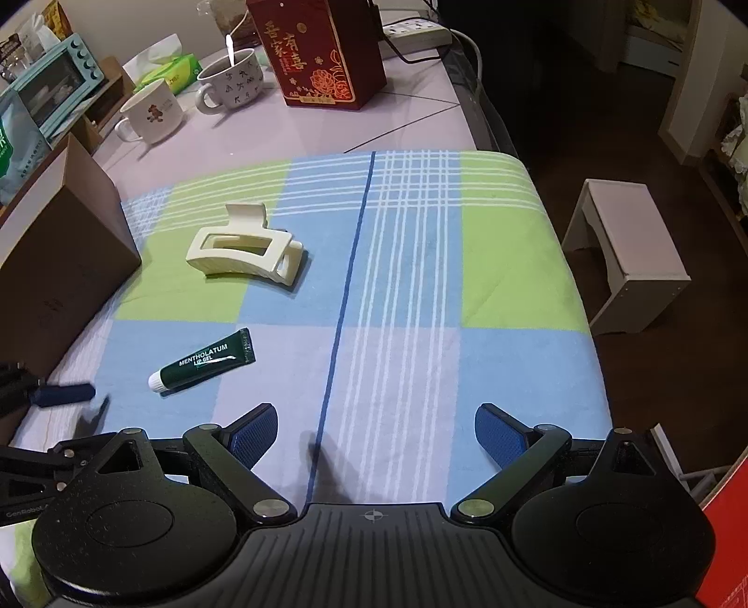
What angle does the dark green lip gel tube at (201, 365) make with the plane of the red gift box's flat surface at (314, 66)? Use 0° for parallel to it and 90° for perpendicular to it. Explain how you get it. Ends: right (253, 341); left (150, 389)
Axis, left to right (right, down, forward): [0.90, -0.39, 0.17]
Other normal: [-0.49, 0.81, -0.33]
Result: 55°.
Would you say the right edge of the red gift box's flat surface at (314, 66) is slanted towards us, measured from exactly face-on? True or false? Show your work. Normal (right, down, forward): [-0.49, 0.81, -0.33]
Result: True.
